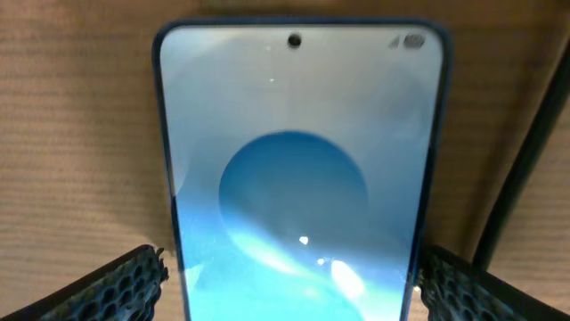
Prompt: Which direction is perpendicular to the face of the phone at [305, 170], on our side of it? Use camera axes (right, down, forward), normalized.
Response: x=-0.07, y=0.31, z=-0.95

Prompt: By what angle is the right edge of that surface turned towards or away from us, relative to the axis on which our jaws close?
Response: 4° towards

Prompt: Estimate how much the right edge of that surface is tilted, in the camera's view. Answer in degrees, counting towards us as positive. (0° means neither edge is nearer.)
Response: 0

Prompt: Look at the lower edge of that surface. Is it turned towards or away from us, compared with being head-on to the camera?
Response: away

